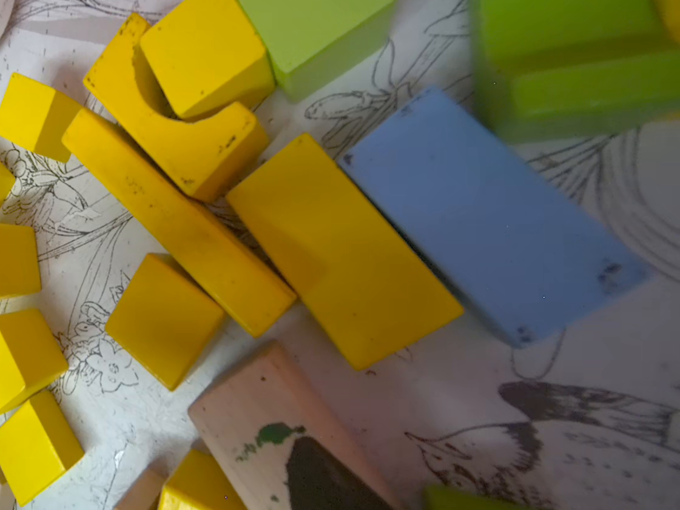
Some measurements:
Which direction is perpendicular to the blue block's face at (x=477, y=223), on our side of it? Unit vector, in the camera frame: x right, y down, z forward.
(0.03, -0.01, -1.00)
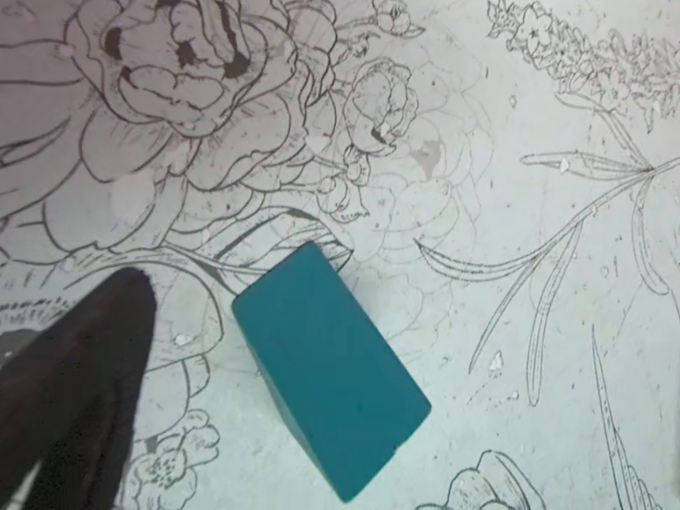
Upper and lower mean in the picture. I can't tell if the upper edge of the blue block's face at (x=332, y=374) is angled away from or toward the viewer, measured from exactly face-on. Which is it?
away from the viewer
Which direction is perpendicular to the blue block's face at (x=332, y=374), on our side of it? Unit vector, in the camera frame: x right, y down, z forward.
(-0.04, -0.45, -0.89)
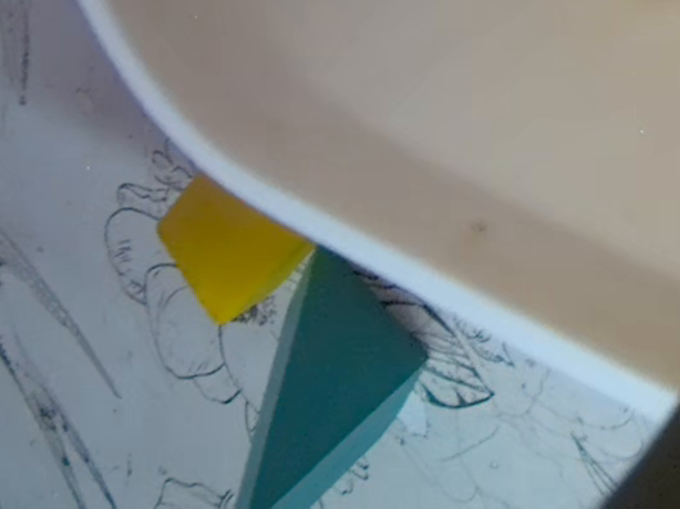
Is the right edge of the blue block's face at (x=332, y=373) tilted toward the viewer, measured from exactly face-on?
no
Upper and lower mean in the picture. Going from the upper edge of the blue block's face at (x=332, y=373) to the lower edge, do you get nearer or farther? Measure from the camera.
nearer
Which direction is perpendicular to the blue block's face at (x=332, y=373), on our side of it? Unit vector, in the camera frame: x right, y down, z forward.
(0.15, -0.49, -0.86)
